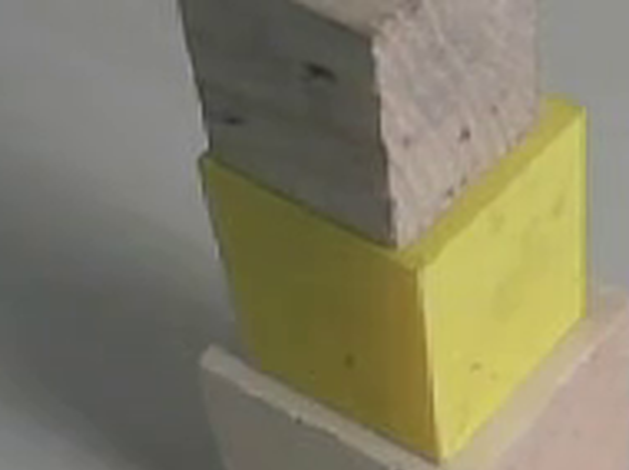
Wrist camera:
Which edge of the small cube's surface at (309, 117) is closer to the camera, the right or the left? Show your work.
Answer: Normal (right, down, forward): (-0.60, 0.56, -0.57)
Result: Right
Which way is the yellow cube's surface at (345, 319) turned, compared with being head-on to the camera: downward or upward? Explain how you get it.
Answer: Normal (right, down, forward): (-0.62, 0.58, -0.54)
Result: Down
